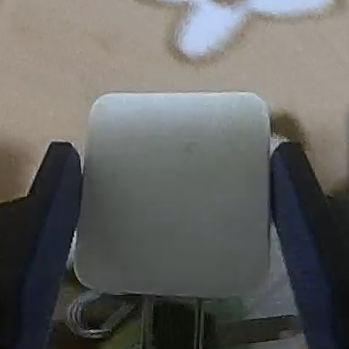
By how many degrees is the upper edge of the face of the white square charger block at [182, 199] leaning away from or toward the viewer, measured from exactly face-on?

2 degrees away from the viewer

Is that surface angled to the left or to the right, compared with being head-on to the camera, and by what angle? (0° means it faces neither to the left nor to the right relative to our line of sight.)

3 degrees to the left

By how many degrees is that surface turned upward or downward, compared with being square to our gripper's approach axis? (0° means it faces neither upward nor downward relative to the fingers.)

36 degrees upward

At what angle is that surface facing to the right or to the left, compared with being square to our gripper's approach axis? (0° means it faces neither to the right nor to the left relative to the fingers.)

5 degrees to the left

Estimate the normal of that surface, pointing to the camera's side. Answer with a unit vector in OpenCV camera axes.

x=-0.07, y=-0.08, z=-0.99

